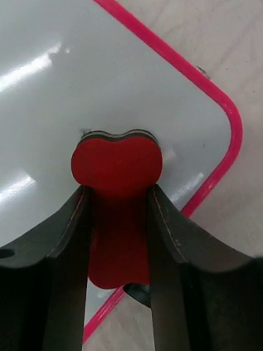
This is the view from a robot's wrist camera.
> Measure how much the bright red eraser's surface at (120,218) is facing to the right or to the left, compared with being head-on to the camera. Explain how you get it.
Normal (right, down, forward): x=0.07, y=0.31, z=-0.95
Result: Right by 2 deg.
